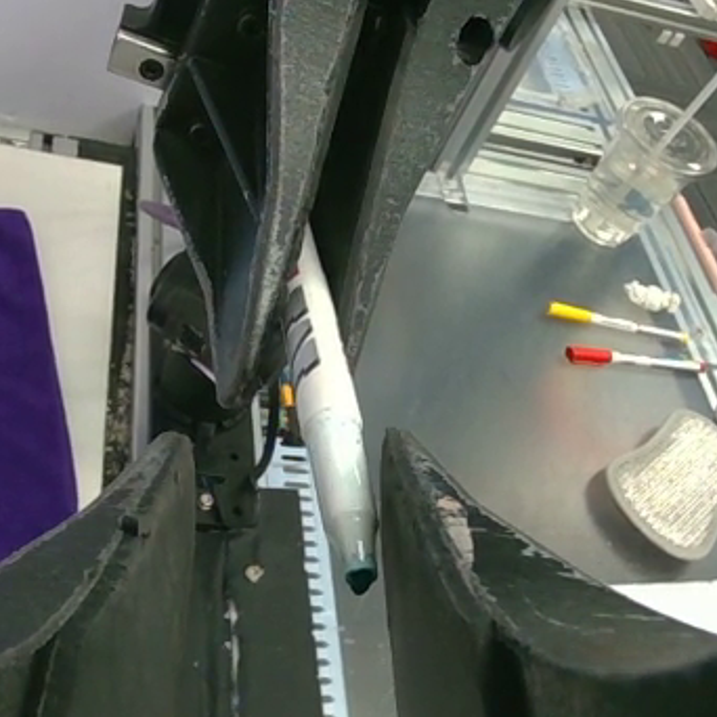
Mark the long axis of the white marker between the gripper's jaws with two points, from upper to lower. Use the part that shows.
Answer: column 293, row 232 and column 364, row 593
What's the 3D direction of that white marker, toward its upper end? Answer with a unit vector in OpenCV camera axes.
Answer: [-0.16, -0.66, 0.73]
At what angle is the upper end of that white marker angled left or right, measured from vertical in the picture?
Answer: left by 11°
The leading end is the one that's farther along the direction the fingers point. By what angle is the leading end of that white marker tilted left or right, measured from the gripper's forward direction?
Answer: left by 6°
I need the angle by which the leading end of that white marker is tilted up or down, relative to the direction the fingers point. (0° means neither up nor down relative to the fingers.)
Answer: down by 10°
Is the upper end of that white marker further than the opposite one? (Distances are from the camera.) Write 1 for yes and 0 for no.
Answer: 1
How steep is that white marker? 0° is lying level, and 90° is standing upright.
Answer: 13°
